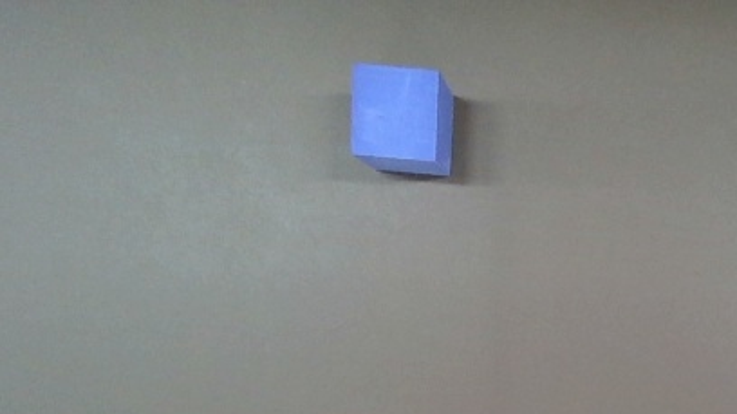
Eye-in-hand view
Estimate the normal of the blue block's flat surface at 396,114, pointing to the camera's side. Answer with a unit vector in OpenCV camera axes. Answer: x=-0.27, y=-0.08, z=-0.96
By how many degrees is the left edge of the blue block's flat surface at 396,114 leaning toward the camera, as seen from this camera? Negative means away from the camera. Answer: -13
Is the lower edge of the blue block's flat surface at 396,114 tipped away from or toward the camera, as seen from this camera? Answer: toward
